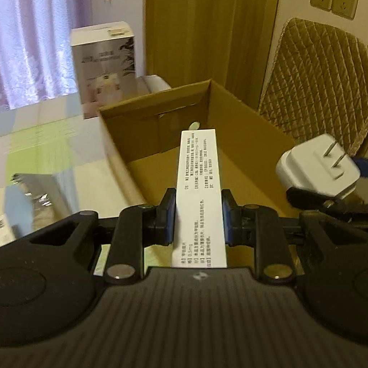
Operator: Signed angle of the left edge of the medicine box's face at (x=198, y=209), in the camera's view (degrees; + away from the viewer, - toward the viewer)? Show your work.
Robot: Normal (right, down, forward): [-0.13, -0.54, -0.83]
Result: 6
